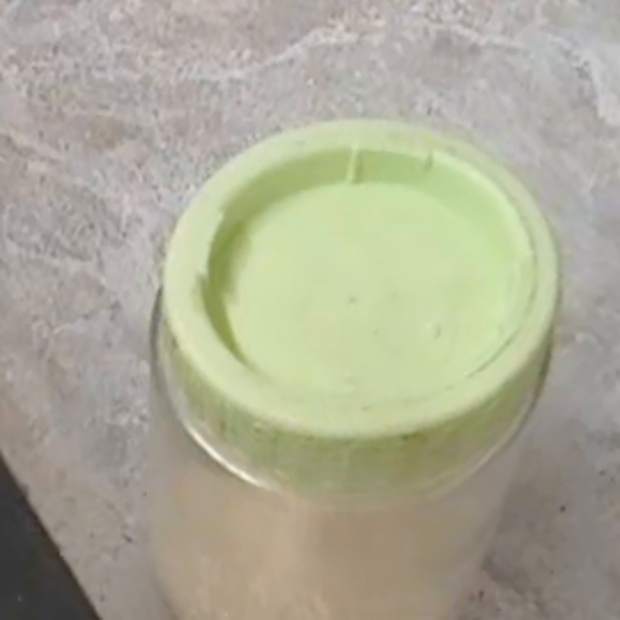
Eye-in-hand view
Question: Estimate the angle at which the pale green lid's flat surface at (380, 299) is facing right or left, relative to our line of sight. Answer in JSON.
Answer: {"direction": "left", "degrees": 3}

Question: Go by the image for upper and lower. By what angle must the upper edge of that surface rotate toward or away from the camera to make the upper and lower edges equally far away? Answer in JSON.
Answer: {"turn": "toward", "degrees": 44}

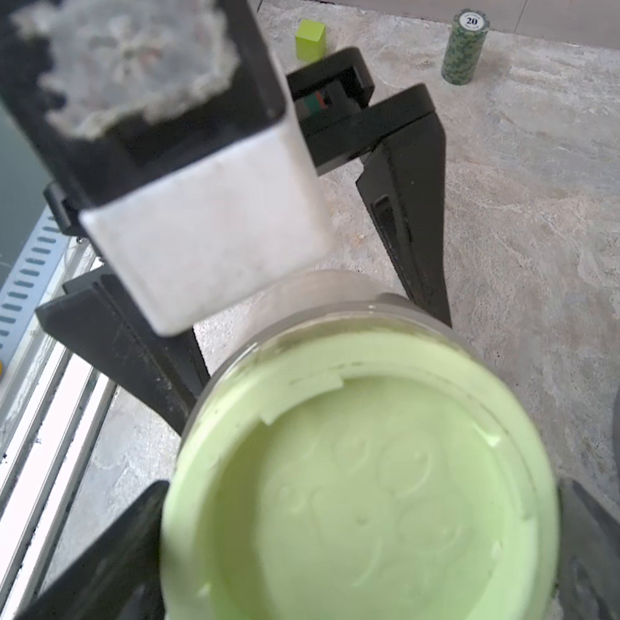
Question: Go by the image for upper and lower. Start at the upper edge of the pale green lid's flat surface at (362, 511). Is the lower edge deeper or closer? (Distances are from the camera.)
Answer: Deeper.

